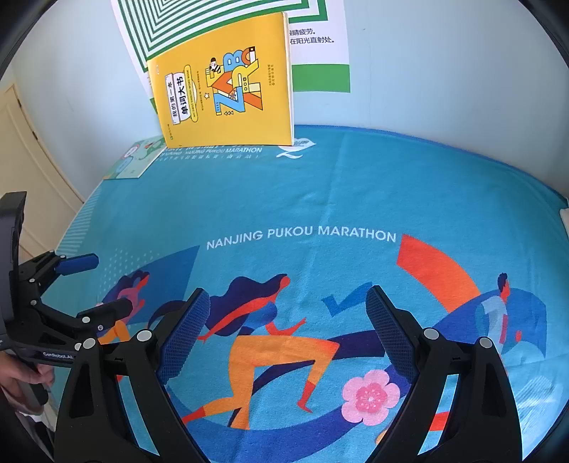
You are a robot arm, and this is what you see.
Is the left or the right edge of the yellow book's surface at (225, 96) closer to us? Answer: The right edge
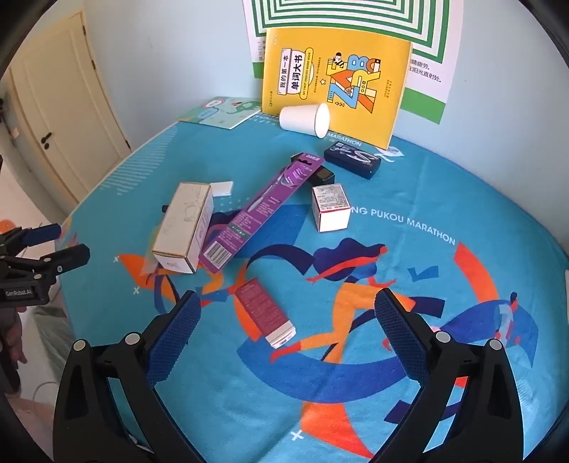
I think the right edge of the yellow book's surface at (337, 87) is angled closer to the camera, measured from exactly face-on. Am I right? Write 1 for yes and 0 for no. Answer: 1
